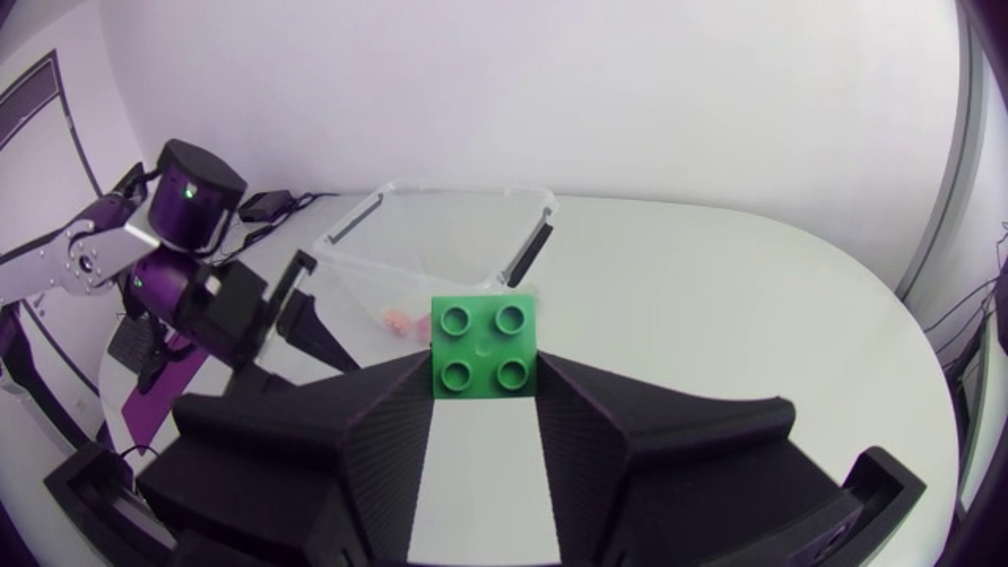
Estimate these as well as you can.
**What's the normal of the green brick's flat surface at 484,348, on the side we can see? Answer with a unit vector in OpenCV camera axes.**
[0.05, -0.17, -0.98]

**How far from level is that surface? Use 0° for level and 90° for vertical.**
39 degrees

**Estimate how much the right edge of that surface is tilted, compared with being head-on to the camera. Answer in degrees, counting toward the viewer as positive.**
0

